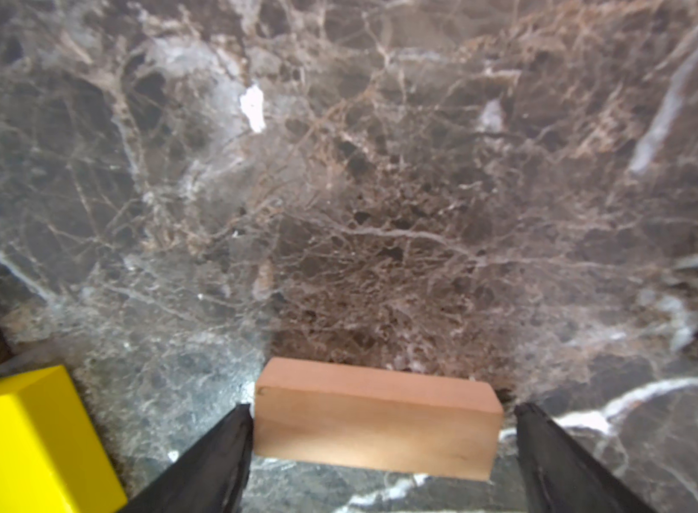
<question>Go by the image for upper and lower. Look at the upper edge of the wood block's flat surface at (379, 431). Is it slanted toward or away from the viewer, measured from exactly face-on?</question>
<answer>toward</answer>
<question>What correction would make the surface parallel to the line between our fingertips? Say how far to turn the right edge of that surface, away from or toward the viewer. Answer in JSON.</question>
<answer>{"turn": "none", "degrees": 0}</answer>
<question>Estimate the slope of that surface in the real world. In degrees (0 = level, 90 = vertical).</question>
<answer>3 degrees</answer>
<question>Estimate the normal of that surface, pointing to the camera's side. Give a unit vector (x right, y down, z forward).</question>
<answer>(-0.12, 0.17, -0.98)</answer>
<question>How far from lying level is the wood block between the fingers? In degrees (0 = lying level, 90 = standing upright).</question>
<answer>0 degrees</answer>
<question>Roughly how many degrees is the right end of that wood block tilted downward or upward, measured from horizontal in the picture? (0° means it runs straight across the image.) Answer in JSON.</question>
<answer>{"direction": "down", "degrees": 7}</answer>
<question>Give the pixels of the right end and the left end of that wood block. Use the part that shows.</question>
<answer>(504, 437) and (250, 405)</answer>
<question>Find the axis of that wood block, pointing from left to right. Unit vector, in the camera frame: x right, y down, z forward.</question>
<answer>(0.99, 0.13, -0.10)</answer>
